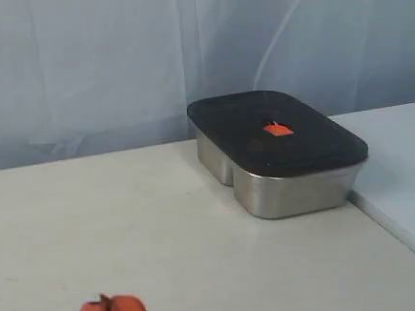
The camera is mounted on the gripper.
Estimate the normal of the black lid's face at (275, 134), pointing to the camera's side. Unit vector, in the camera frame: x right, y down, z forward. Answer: x=0.01, y=-0.89, z=-0.46
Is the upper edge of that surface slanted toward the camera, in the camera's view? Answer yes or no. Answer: No.
